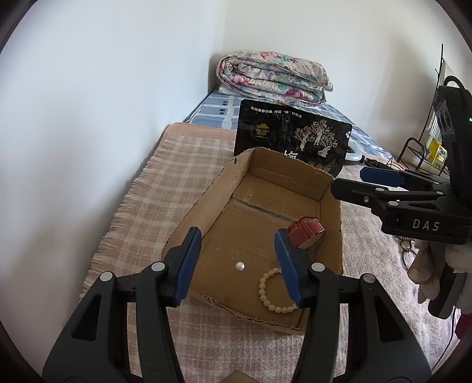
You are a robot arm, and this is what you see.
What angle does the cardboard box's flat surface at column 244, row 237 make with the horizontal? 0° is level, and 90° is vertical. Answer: 1°
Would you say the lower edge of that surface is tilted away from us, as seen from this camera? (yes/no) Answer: no
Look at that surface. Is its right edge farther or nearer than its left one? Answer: farther
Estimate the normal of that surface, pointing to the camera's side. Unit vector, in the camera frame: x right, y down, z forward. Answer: (0.14, -0.73, -0.67)
